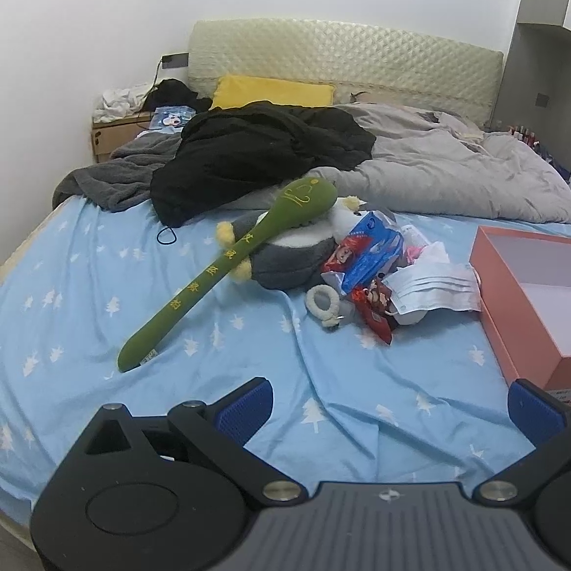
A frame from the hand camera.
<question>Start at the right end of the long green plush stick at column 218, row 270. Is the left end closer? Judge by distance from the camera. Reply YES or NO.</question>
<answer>YES</answer>
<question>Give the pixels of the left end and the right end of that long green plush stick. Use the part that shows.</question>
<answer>column 117, row 369 and column 329, row 180</answer>
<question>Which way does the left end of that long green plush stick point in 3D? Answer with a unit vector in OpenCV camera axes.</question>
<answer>x=-0.69, y=0.64, z=-0.33</answer>
